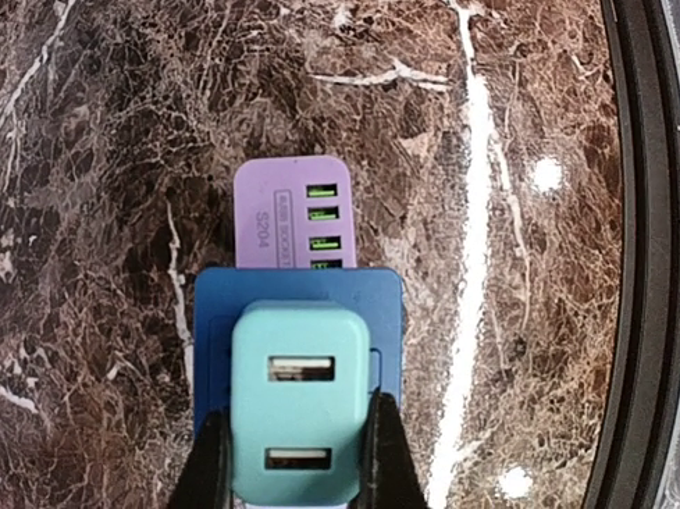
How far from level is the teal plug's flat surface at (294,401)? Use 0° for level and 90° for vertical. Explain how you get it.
Normal (right, down, forward): (0.10, -0.22, -0.97)
Up: (0.11, -0.04, -0.99)
Result: 10°
